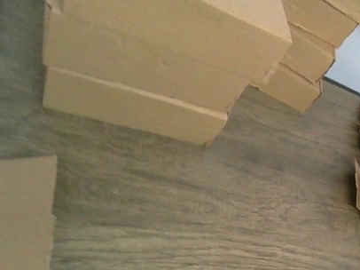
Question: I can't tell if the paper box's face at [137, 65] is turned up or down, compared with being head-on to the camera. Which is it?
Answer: down

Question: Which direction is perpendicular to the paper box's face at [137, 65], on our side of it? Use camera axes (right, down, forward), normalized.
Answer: (0.04, 0.84, -0.53)

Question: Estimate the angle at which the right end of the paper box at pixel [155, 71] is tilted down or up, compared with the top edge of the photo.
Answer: 17° down

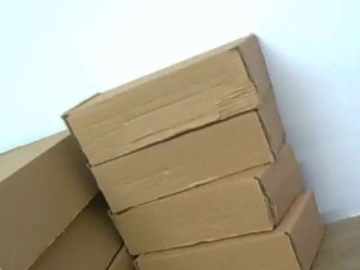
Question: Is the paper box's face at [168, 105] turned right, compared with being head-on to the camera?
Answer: no

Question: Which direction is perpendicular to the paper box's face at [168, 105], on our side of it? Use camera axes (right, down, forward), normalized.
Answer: (-0.32, 0.15, -0.94)

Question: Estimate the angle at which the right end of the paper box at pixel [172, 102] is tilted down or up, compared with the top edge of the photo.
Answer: 21° up

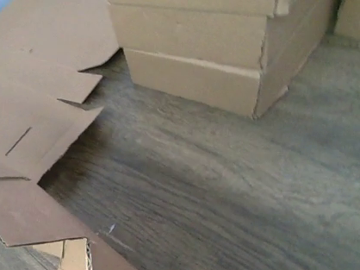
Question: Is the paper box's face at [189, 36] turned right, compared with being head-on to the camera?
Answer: no

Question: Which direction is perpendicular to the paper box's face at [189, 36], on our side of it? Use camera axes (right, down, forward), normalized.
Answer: (-0.47, 0.73, -0.50)

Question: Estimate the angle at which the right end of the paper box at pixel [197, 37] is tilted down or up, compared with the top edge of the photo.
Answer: 8° down

